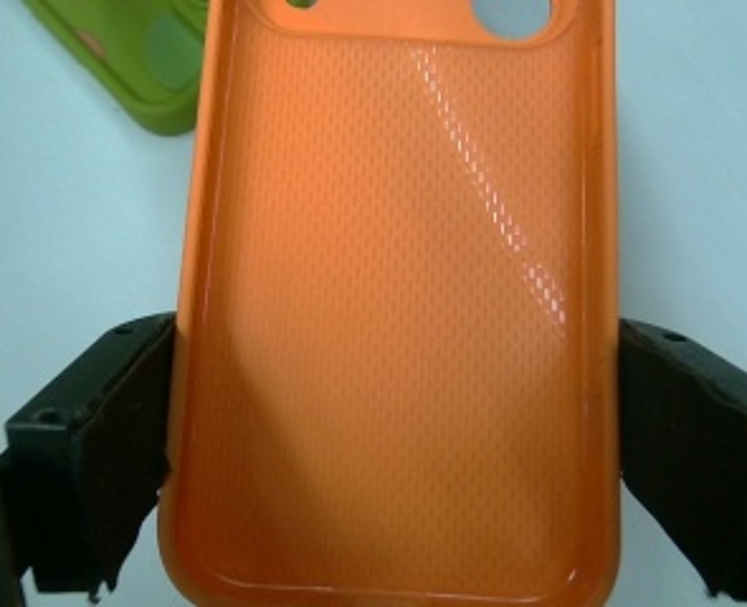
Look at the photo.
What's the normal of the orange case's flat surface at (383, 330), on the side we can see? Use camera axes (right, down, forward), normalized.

[0.05, -0.14, -0.99]

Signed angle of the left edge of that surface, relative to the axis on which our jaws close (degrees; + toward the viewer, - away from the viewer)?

-2

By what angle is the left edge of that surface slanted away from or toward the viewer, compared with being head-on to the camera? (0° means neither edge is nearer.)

toward by 4°

